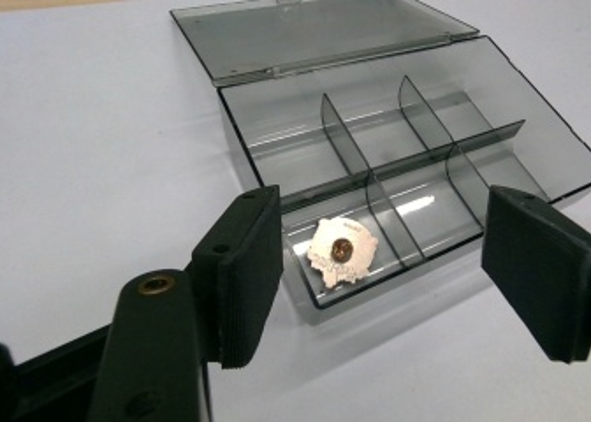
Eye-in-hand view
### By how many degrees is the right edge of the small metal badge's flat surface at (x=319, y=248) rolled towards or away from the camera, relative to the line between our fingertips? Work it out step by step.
Normal (right, down, forward): (0.04, -0.52, -0.85)
Line between the fingertips: (0.99, 0.00, -0.16)
Result: 10° away.

